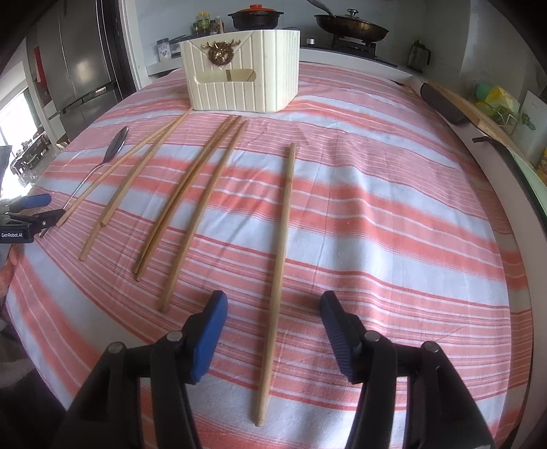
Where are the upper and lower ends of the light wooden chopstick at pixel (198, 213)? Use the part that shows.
(246, 120) and (162, 311)
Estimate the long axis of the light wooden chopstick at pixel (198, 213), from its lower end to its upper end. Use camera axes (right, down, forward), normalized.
x=0.14, y=-0.79, z=0.60
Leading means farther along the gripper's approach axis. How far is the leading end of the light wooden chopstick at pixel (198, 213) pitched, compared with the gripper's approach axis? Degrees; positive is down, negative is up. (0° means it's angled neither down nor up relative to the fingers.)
-42
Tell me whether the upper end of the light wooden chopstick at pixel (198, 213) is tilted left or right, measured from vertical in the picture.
right
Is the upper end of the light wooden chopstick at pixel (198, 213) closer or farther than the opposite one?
farther
